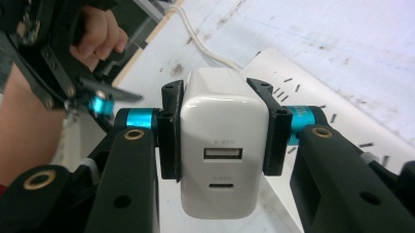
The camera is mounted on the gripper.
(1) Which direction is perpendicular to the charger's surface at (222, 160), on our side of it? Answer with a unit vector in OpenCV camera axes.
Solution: [0.02, 0.36, -0.93]
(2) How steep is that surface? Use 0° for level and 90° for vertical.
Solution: 61 degrees
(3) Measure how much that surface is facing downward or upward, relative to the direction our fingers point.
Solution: Down by 1 degree
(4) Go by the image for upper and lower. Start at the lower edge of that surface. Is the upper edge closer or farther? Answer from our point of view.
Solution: Closer
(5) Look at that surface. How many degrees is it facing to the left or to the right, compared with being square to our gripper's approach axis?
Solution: Left by 1 degree
